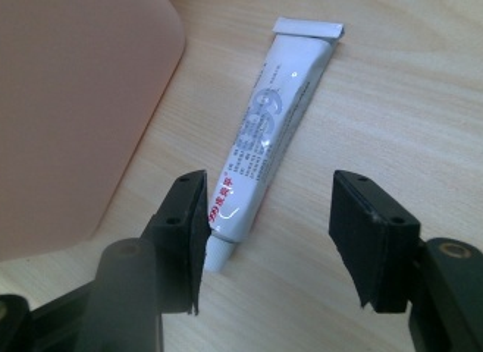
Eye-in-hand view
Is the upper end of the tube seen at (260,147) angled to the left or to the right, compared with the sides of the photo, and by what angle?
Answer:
22 degrees to the right
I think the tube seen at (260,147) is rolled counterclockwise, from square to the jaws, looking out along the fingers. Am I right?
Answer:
no
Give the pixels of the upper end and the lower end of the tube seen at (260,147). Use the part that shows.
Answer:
(314,13) and (210,271)
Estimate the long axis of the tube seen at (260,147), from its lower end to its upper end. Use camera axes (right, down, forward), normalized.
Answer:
x=0.37, y=-0.93, z=-0.01
